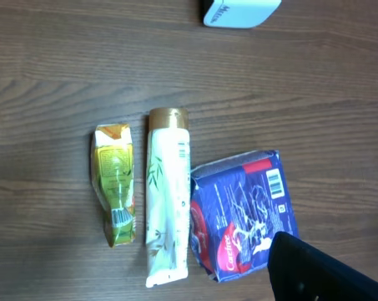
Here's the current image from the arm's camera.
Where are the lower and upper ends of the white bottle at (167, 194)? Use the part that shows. (166, 288) and (168, 108)
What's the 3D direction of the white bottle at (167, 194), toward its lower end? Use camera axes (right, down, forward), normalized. x=-0.01, y=1.00, z=-0.07
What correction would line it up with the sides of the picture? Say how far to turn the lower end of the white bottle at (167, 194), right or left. Turn it 1 degree right
